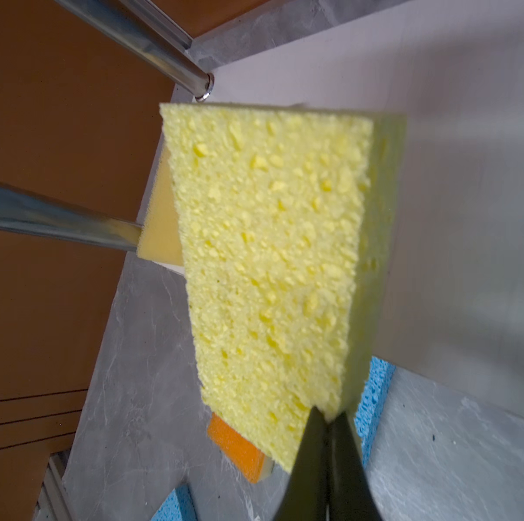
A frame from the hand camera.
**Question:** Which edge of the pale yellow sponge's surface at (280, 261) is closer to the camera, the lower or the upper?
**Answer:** The upper edge

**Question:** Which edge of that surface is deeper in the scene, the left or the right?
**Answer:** The left edge

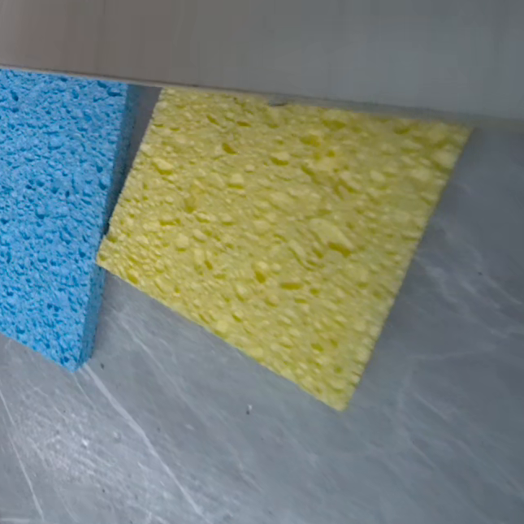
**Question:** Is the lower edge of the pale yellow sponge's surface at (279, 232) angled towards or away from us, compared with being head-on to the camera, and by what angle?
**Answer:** 6 degrees away from us

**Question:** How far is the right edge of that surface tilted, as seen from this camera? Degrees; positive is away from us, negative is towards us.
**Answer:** -7

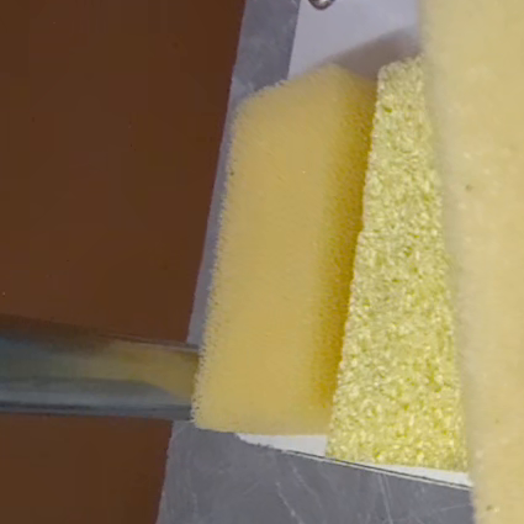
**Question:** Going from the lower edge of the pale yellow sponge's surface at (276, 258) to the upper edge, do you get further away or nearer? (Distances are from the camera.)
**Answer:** Further away

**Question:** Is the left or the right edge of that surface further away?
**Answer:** The left edge

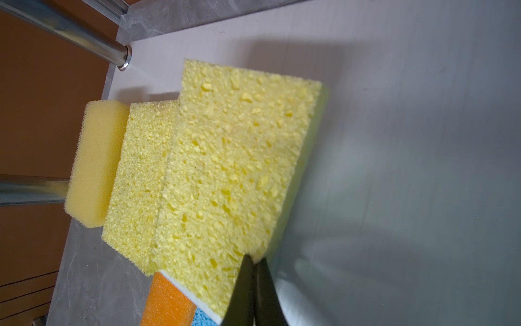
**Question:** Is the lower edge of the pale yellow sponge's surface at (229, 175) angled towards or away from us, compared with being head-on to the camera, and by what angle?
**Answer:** 4 degrees away from us

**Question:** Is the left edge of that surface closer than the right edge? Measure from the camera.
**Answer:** No

